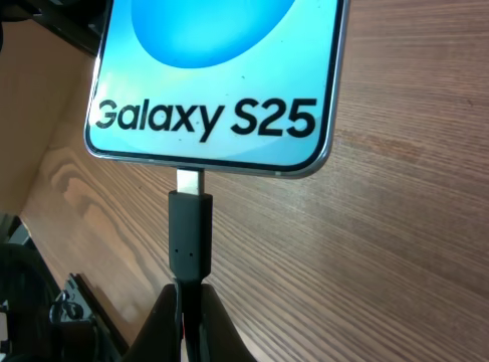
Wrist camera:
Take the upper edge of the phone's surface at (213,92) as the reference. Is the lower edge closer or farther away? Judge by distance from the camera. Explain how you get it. Normal (right, down, forward): x=-0.27, y=-0.10, z=-0.96
Result: closer
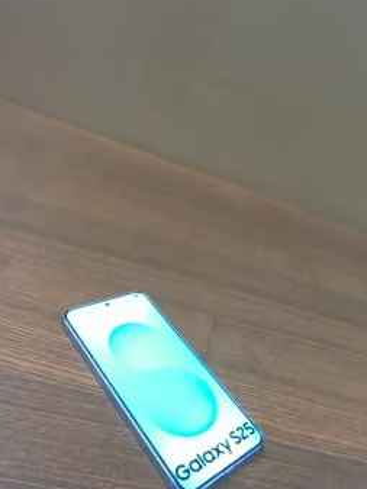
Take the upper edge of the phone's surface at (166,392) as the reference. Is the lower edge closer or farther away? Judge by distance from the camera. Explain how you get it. Normal (right, down, forward): x=0.30, y=-0.78, z=-0.55
Result: closer
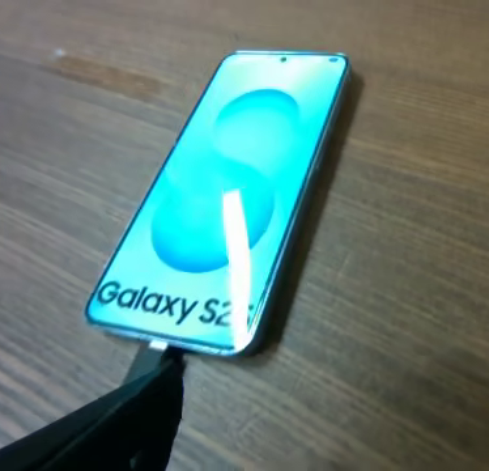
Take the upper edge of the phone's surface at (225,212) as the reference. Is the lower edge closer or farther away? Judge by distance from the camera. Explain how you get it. Normal (right, down, forward): x=-0.40, y=-0.49, z=-0.78
Result: closer
